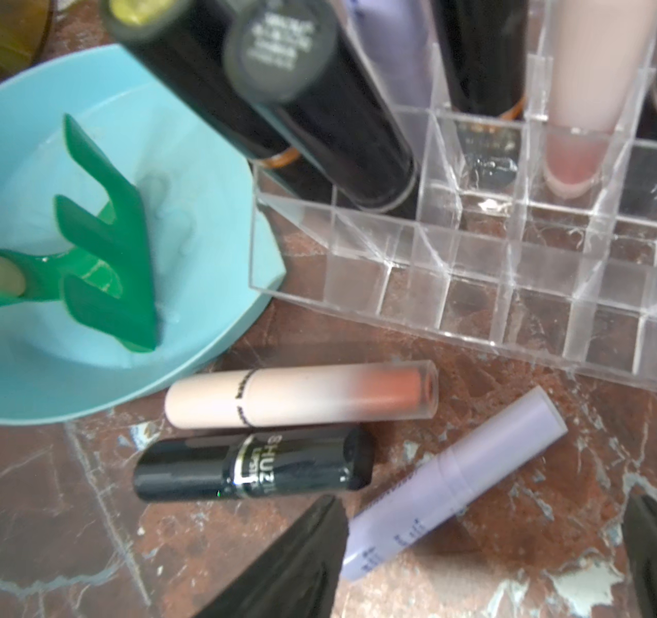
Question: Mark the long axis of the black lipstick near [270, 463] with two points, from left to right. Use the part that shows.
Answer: [132, 476] and [373, 453]

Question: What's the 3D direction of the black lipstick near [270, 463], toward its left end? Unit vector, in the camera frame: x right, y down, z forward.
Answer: x=-0.88, y=0.12, z=0.46

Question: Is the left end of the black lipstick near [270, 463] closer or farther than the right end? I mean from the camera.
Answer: Farther.

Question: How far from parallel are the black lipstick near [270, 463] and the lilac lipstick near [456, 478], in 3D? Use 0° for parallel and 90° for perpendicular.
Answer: 27°.

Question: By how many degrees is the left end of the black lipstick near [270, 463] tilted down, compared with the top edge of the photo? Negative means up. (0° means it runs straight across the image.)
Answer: 5

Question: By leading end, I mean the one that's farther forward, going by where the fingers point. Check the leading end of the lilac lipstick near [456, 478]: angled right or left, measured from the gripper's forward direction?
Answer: Right.

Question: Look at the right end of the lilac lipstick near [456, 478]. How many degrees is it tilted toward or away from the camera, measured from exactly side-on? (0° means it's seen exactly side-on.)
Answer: 14° toward.

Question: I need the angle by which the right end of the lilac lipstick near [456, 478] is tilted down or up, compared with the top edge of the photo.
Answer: 36° up.

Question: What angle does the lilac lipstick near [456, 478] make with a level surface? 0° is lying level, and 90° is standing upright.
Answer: 3°.

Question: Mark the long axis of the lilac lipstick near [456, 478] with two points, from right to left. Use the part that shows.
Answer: [555, 406] and [336, 565]

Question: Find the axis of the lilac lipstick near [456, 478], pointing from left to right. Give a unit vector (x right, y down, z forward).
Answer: x=0.79, y=-0.54, z=-0.28

